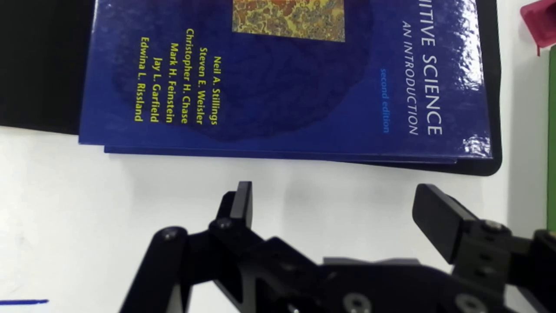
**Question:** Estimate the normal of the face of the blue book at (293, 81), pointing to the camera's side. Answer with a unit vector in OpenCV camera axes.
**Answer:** [0.16, -0.14, -0.98]

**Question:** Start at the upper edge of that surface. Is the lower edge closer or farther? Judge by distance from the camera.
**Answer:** Closer.

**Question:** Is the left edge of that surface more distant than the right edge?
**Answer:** No.

